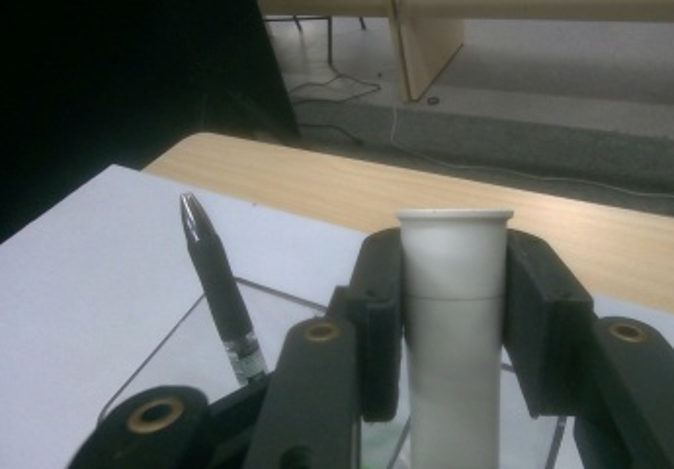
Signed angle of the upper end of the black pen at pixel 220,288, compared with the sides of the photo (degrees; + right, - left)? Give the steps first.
Ends: upper 186,193; lower 254,381
Result: -20
